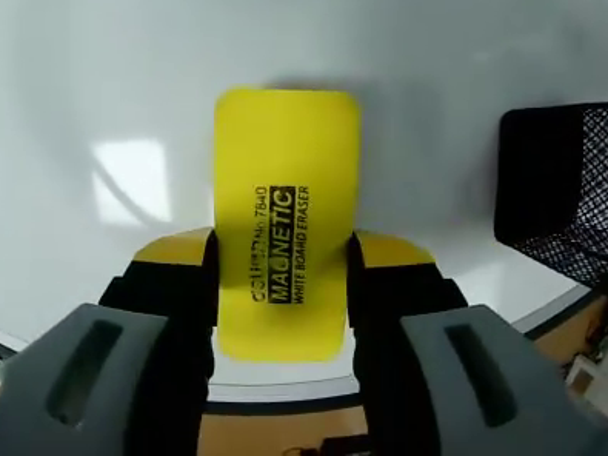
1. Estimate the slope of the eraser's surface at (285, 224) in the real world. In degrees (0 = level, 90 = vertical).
1°.
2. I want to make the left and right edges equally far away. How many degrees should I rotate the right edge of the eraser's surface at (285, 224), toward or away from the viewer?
Turn it 2° toward the viewer.
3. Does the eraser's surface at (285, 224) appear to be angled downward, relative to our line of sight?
Yes.
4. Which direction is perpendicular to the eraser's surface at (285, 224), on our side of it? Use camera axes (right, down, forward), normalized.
x=0.09, y=0.30, z=-0.95
